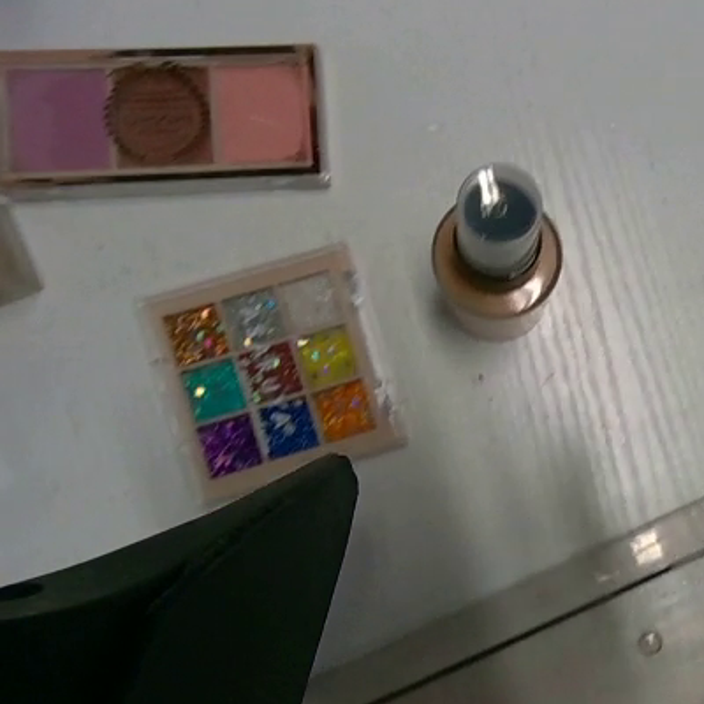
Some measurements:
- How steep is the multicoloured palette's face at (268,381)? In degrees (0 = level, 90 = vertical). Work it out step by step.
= Normal (right, down, forward): (-0.20, -0.13, -0.97)
Up: (-0.19, -0.10, -0.98)
Result: 1 degree.
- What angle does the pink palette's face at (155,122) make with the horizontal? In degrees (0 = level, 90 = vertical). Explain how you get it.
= Normal (right, down, forward): (-0.20, -0.12, -0.97)
Up: (-0.19, -0.10, -0.98)
Result: 1 degree.
